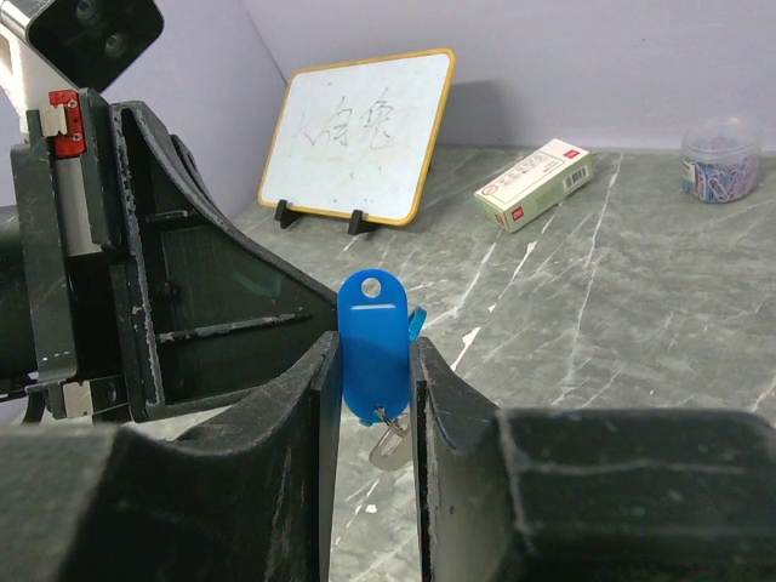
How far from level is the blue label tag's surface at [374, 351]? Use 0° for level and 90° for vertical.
54°
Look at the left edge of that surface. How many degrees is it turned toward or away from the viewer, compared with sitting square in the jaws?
away from the viewer by 3°
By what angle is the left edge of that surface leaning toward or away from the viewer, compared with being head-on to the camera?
away from the viewer by 6°
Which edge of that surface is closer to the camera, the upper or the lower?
the upper edge
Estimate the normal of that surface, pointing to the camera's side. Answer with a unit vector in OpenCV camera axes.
x=-0.08, y=0.10, z=-0.99
